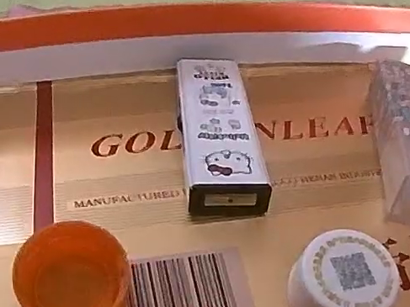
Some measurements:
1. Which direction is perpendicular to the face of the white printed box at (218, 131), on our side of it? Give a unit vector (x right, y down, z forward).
(0.10, -0.76, -0.64)
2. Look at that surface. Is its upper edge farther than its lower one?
yep
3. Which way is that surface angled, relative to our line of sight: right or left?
right
